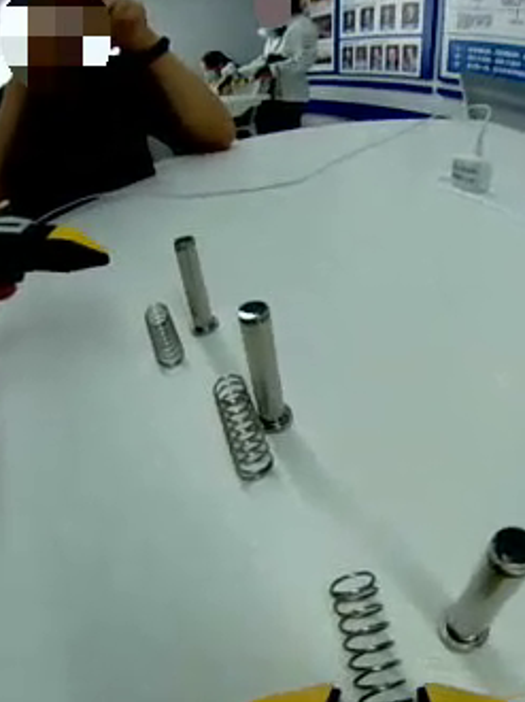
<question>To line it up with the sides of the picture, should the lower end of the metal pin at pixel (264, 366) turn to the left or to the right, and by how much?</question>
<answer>Turn it to the left by 10 deg.</answer>
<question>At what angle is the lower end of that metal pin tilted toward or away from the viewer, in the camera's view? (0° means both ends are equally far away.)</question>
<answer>Away from the viewer by 39 deg.</answer>
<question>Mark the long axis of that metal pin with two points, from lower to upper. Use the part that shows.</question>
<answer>(276, 431) and (252, 301)</answer>
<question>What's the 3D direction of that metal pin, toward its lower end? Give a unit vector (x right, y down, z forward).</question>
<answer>x=0.15, y=0.79, z=0.60</answer>
